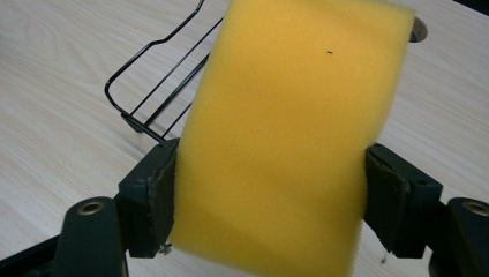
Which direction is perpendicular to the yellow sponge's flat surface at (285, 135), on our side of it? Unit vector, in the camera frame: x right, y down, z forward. [0.00, -0.05, -1.00]
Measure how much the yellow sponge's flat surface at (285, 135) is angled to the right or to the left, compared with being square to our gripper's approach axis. to the left by 1°
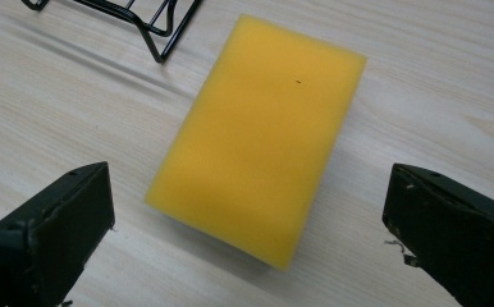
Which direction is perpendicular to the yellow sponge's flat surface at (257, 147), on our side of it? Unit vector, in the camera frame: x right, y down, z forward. [0.01, -0.25, -0.97]
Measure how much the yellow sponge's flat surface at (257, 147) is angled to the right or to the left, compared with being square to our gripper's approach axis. to the left by 6°
